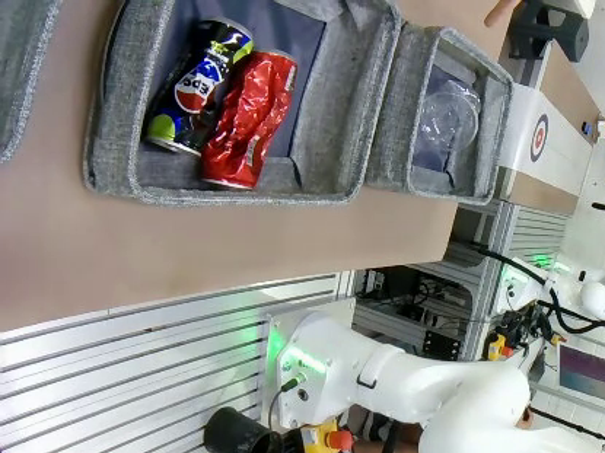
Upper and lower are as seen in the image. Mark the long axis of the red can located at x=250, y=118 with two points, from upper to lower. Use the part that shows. x=280, y=51 and x=224, y=187
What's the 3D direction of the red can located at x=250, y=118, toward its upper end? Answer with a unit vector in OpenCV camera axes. x=0.32, y=-0.95, z=-0.02
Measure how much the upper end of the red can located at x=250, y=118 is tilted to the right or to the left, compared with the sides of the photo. right by 22°
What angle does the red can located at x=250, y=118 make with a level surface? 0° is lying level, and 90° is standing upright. 2°
